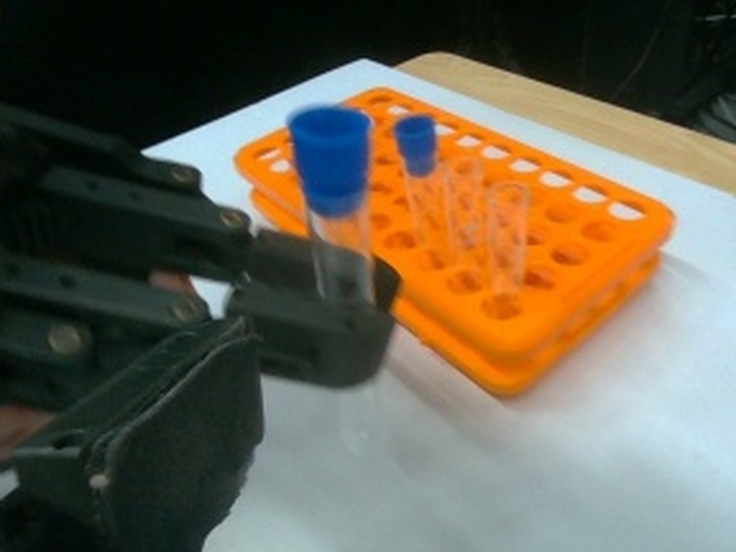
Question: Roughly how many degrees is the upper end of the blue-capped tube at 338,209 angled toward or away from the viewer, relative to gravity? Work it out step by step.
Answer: Ends: upper 325,108; lower 350,305
Axis, lower to upper (right, down, forward): x=-0.07, y=-0.75, z=-0.66
Up: x=-0.20, y=-0.74, z=-0.64
Result: Toward the viewer by 2 deg

